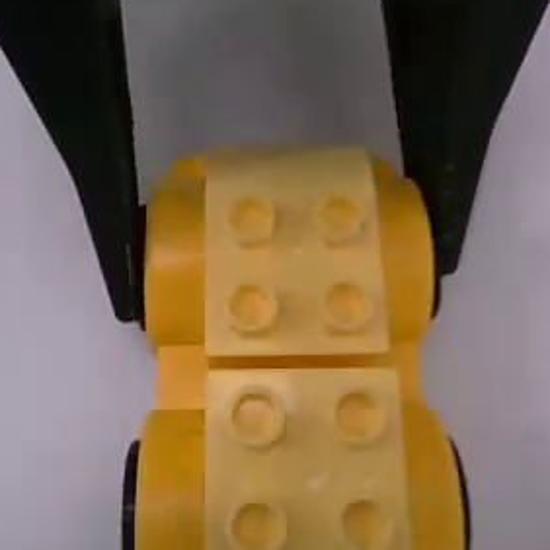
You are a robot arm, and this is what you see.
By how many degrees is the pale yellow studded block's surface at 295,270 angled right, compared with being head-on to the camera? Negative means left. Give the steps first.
Normal (right, down, forward): x=0.01, y=-0.31, z=-0.95
Result: 2

